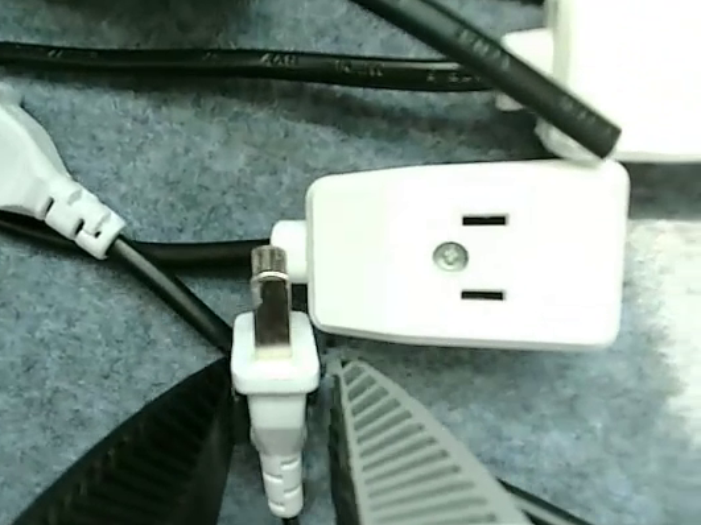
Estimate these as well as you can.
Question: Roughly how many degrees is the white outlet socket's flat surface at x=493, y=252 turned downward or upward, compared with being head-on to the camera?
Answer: down by 6°

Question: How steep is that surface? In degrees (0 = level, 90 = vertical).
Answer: 3°

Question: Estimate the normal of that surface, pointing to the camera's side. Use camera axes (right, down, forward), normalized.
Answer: x=-0.09, y=0.12, z=-0.99

